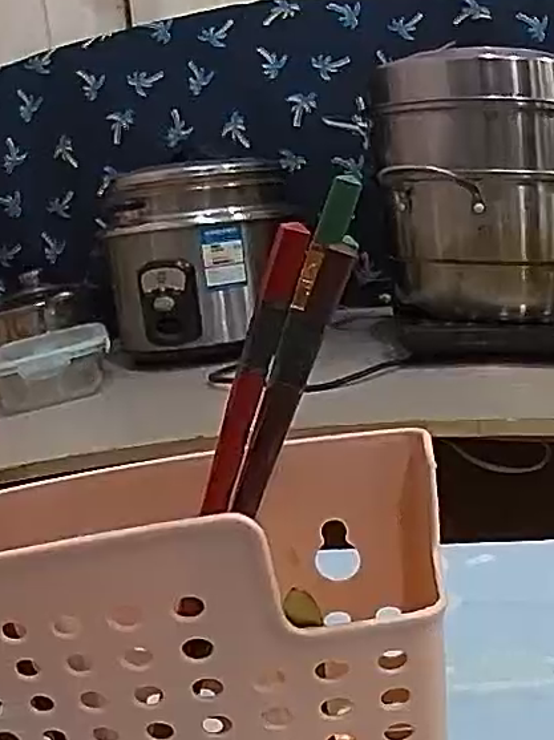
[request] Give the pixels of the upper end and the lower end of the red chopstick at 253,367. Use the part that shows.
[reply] 298,222 and 212,515
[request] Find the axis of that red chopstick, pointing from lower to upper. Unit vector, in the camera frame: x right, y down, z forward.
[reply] (0.27, -0.93, -0.26)
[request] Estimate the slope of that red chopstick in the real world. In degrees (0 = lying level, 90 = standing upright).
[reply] 66°
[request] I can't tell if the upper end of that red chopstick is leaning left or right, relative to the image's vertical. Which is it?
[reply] right
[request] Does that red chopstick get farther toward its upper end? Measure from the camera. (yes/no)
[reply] no
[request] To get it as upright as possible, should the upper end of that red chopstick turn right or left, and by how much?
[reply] turn it 23° left
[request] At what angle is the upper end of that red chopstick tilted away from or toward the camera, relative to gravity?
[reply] 5° toward
